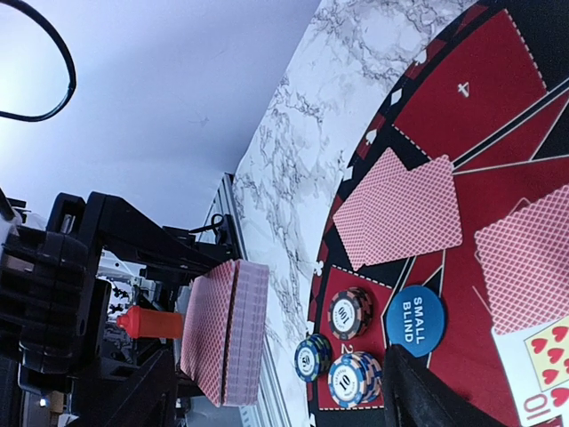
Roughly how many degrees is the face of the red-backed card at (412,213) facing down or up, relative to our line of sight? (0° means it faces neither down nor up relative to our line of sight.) up by 13°
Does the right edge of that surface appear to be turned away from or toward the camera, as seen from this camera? toward the camera
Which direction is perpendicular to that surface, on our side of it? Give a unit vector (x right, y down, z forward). [-0.86, -0.19, -0.47]
